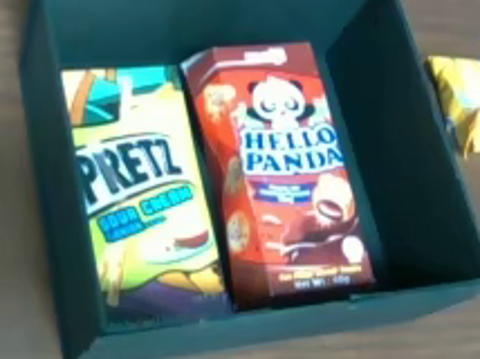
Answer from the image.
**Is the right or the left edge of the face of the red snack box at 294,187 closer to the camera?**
the left edge

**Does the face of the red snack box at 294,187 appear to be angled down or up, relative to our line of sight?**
up

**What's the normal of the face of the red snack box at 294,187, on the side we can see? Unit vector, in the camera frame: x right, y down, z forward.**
[0.33, -0.38, -0.86]

